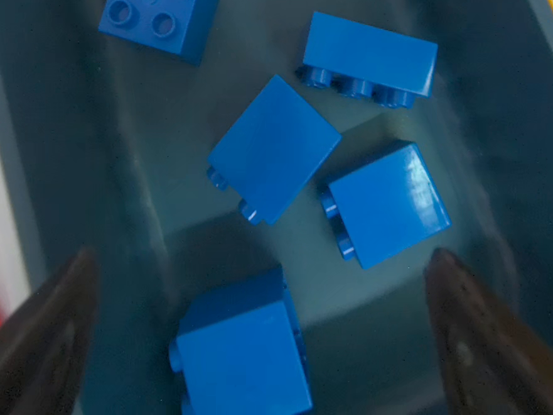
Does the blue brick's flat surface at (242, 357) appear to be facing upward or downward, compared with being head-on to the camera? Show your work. Normal (right, down, forward): (0.03, 0.21, -0.98)
Result: down
